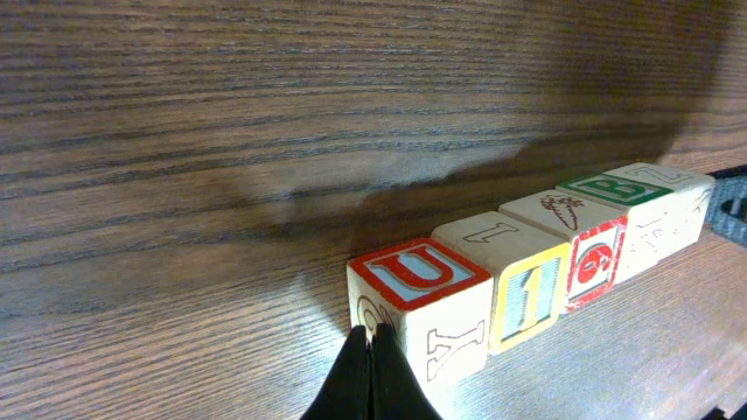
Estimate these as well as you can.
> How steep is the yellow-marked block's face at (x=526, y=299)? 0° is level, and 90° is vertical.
1 deg
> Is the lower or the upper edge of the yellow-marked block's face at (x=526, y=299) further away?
the lower edge
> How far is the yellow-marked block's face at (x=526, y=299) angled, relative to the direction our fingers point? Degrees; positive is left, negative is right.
-30
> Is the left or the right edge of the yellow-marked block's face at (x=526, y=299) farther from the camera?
the right edge
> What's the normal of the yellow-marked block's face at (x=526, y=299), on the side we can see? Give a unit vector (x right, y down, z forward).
x=0.49, y=0.27, z=-0.83
